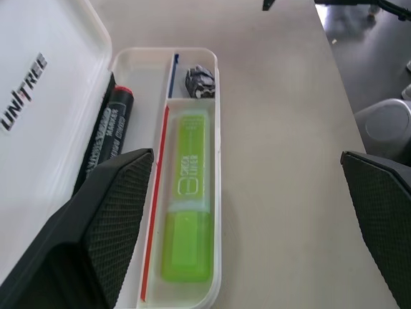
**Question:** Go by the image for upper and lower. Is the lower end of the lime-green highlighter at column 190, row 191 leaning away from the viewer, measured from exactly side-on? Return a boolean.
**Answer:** False

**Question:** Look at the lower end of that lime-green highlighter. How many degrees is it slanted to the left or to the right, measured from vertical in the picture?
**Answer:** 4 deg to the left

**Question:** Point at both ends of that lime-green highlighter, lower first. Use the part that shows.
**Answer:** column 185, row 282 and column 195, row 110

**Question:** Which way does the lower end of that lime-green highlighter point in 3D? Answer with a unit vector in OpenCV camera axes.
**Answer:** x=-0.02, y=0.83, z=-0.55

